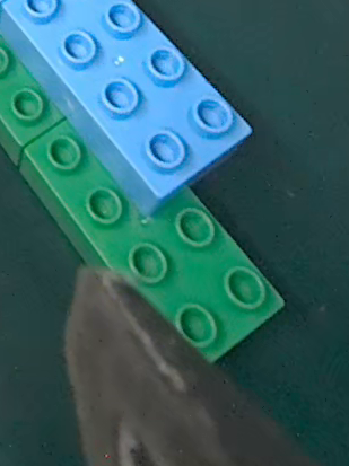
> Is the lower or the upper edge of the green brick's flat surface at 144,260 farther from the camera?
the upper edge
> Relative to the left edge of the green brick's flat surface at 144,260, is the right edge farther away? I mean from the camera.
yes
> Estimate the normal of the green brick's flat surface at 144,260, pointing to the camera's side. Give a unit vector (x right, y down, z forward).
[0.24, -0.19, -0.95]
